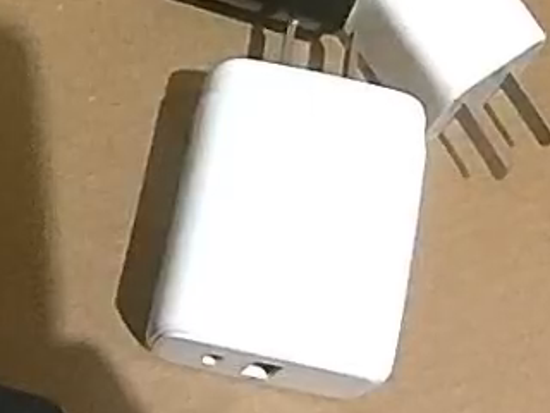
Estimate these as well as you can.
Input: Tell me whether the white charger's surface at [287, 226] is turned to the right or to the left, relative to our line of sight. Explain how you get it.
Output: Normal (right, down, forward): (0.22, -0.28, -0.94)
Result: Right.
